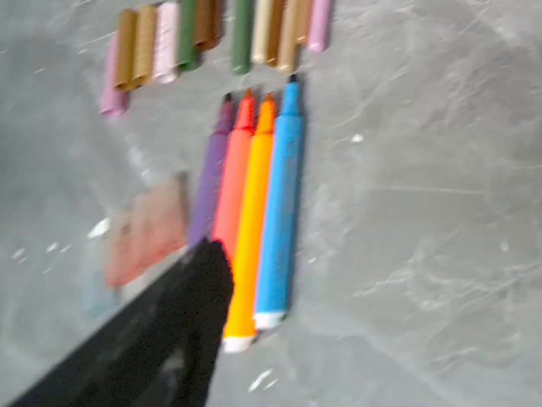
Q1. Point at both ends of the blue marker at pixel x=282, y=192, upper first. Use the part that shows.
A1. x=294, y=75 and x=268, y=329

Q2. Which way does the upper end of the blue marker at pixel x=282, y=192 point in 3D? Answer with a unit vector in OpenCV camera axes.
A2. (0.05, -0.99, 0.13)

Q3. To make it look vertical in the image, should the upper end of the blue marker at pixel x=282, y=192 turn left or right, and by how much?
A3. turn it 6° left

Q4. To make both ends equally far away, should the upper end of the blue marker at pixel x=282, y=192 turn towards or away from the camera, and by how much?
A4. turn it 9° towards the camera

